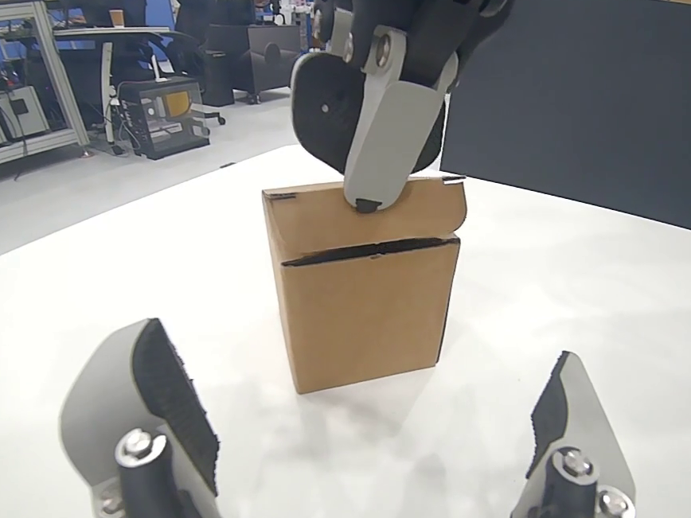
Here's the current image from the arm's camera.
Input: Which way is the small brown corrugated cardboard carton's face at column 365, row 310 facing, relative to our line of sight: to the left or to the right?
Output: to the right
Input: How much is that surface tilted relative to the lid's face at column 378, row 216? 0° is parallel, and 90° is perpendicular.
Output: 11°
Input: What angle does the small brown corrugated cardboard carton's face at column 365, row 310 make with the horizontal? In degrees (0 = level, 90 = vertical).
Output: 87°
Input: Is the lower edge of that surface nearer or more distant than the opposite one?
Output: more distant
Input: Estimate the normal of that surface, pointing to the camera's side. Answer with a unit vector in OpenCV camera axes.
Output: x=0.22, y=0.44, z=-0.87
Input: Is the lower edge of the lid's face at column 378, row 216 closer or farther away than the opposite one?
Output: farther away
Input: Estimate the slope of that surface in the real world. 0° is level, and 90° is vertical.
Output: 76°
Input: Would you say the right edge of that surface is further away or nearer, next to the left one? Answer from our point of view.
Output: further away
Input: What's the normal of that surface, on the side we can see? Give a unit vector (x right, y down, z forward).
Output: x=0.22, y=0.25, z=-0.94
